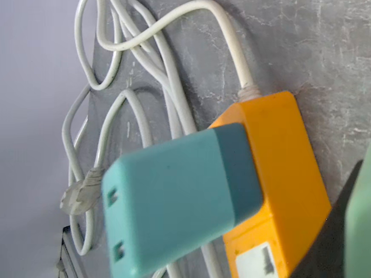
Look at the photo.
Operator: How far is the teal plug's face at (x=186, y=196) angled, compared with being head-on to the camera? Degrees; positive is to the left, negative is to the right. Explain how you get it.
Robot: Normal (right, down, forward): x=0.26, y=-0.29, z=-0.92
Result: -16
